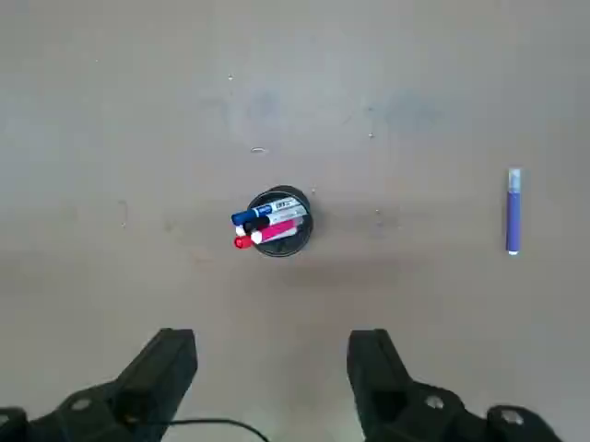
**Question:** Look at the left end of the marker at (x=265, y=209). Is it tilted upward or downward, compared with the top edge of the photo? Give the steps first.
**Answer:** Ends: left (x=232, y=220); right (x=298, y=199)
Result: Down.

